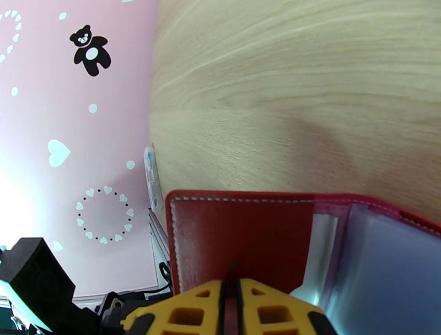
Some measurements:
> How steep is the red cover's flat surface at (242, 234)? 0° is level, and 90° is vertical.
58 degrees
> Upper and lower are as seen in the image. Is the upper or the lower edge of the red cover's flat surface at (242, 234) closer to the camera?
upper
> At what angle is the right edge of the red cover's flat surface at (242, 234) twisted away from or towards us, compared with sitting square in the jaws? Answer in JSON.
{"direction": "towards", "degrees": 3}
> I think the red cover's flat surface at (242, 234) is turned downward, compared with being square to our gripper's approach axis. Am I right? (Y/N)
N
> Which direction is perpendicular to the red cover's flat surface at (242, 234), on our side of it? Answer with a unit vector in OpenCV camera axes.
x=-0.08, y=0.10, z=-0.99
